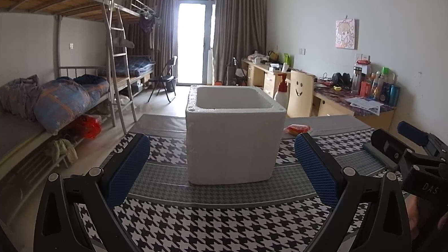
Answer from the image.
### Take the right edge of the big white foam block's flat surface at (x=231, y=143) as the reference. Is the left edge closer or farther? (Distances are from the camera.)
closer

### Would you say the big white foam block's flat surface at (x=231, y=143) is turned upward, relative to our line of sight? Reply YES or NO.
NO

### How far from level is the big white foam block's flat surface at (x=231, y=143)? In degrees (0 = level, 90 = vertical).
90 degrees

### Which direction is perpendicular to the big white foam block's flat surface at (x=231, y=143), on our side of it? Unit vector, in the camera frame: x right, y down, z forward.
(0.12, 0.46, -0.88)

